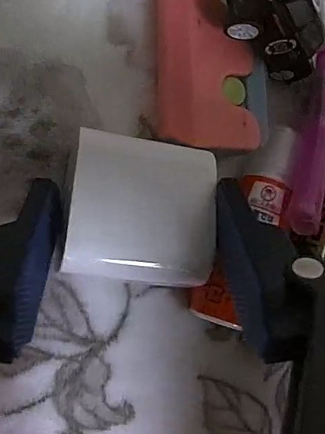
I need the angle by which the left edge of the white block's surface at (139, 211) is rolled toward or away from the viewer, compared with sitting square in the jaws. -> 10 degrees toward the viewer
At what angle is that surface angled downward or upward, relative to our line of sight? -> 4 degrees upward
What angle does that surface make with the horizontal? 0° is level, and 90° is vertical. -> 9 degrees
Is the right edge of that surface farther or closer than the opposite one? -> Farther
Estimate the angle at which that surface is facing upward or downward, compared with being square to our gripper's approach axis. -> 37 degrees upward
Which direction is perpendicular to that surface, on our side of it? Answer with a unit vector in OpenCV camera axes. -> [0.26, -0.05, -0.96]
